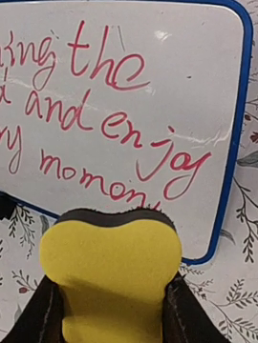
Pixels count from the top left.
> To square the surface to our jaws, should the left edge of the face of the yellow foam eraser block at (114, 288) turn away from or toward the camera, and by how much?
Turn it toward the camera by 3°
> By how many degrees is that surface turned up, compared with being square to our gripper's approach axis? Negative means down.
23
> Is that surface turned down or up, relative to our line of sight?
Down
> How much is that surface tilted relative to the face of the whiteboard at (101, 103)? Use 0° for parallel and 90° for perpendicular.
30°
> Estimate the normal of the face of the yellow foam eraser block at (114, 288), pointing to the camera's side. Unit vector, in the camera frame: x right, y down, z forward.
[0.01, 0.22, -0.98]
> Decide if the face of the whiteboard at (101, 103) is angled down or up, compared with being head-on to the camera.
Down
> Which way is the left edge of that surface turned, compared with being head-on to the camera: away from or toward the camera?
Away
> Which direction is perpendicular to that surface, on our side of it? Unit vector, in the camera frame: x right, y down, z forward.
[-0.42, 0.45, -0.79]
